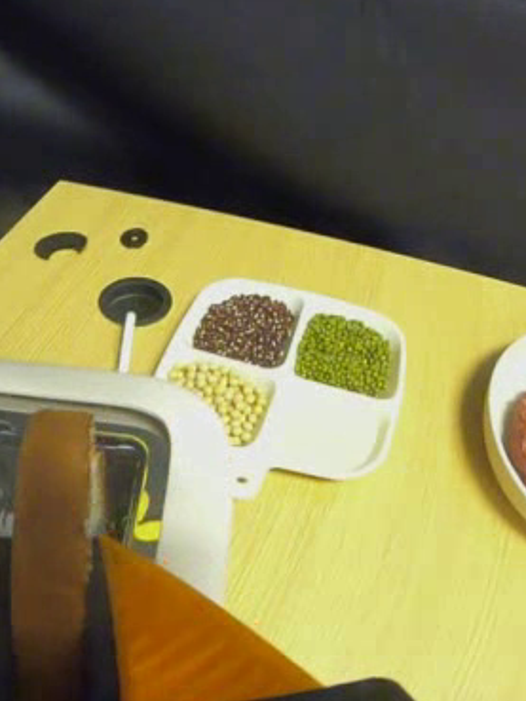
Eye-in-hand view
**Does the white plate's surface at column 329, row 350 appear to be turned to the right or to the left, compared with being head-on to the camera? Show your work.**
Normal (right, down, forward): (0.14, -0.67, -0.73)
Result: To the right.

